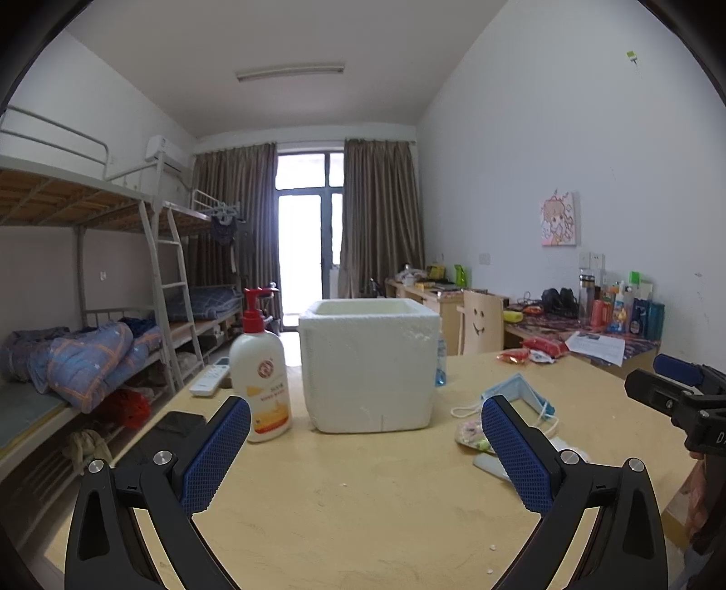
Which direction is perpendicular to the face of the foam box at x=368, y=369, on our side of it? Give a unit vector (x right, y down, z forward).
[0.06, 0.11, -0.99]
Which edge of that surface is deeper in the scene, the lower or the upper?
The lower edge
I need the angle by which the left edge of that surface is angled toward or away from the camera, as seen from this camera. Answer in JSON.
{"direction": "toward", "degrees": 5}
